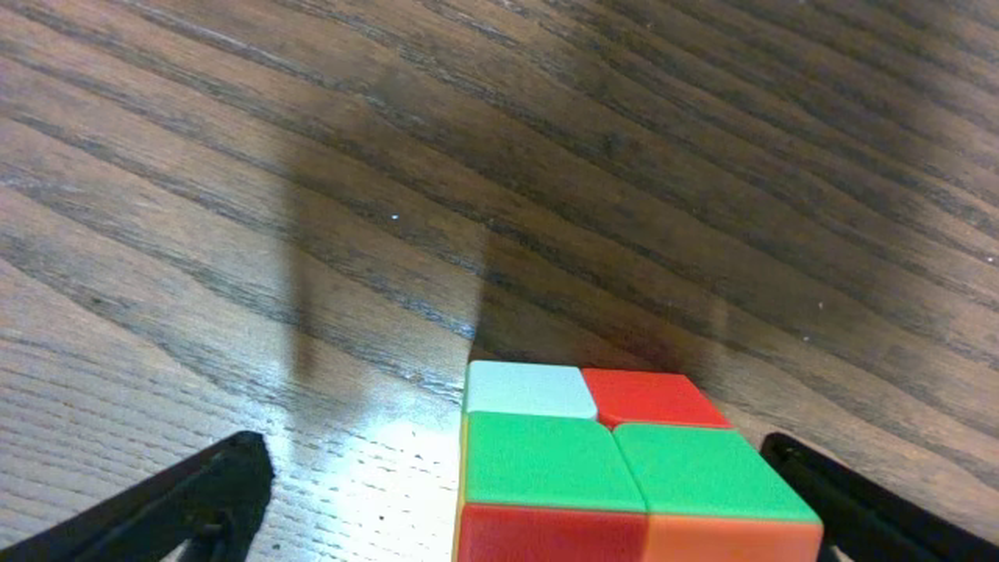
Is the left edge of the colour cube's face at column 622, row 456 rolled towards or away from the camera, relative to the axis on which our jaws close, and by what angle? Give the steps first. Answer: Normal (right, down, forward): x=0.09, y=-0.97, z=-0.22
Line between the fingertips: x=1.00, y=0.01, z=-0.01
Result: 5 degrees towards the camera
